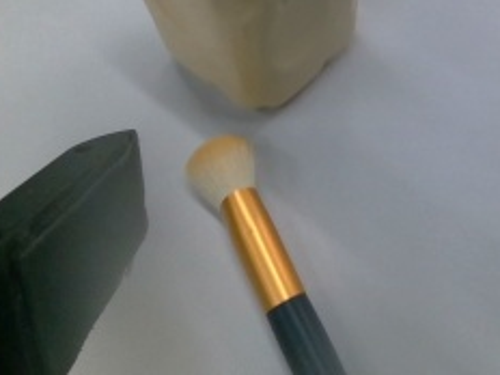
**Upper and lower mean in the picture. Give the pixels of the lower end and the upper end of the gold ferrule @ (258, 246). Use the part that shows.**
(283, 303) and (234, 191)

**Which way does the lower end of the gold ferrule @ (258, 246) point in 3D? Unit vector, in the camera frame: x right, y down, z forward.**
(0.40, 0.85, -0.33)

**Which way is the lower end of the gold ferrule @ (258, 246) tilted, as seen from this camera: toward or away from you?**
Toward me.

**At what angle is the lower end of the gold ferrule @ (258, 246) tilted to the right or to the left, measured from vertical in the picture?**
To the right by 24°.

